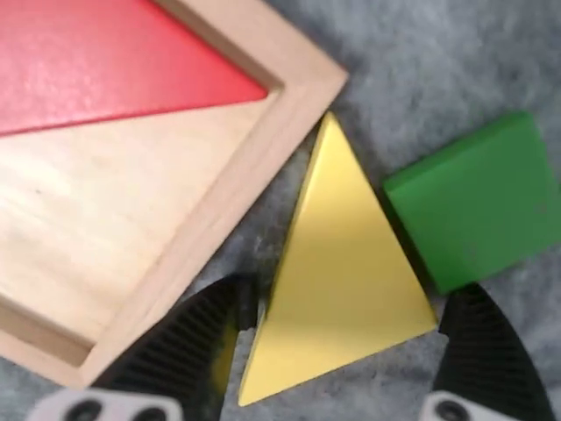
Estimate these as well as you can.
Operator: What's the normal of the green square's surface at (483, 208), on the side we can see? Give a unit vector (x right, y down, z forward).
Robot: [0.01, 0.40, -0.91]
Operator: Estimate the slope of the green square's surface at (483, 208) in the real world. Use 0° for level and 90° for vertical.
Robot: 1 degree
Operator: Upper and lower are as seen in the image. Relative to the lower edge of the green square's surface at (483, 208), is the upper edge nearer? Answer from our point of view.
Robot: Yes
